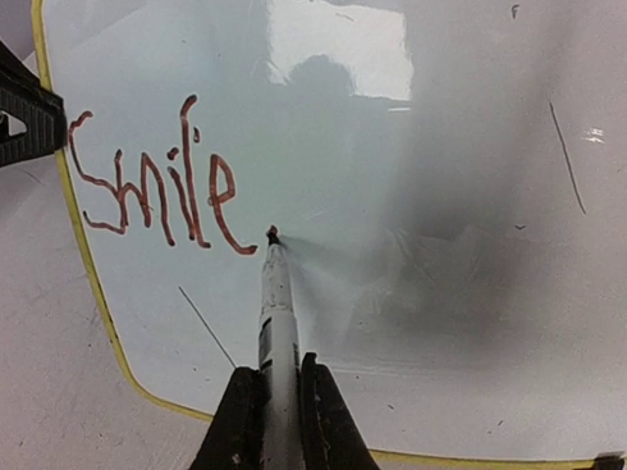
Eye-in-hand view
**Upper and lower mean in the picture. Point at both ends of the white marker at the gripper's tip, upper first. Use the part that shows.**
(271, 227) and (287, 469)

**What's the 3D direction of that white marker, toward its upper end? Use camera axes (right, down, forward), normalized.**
x=-0.11, y=-0.42, z=0.90

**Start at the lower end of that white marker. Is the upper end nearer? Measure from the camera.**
no

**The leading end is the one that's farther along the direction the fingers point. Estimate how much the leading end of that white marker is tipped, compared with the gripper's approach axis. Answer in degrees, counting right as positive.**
-2

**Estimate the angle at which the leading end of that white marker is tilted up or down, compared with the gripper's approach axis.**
11 degrees down

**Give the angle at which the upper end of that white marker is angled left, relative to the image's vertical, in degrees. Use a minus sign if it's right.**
4

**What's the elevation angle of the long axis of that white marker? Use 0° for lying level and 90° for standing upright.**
35 degrees

